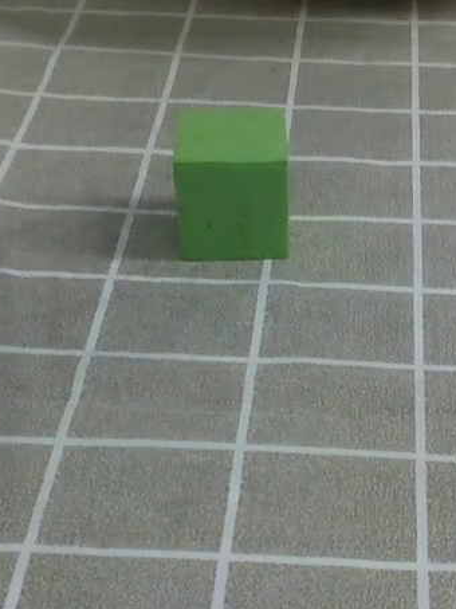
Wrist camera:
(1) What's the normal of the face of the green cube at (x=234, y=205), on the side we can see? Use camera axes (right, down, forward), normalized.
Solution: (-0.03, 0.54, -0.84)
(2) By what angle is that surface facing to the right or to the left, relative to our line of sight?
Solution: to the left by 1 deg
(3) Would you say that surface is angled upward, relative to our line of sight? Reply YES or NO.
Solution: NO
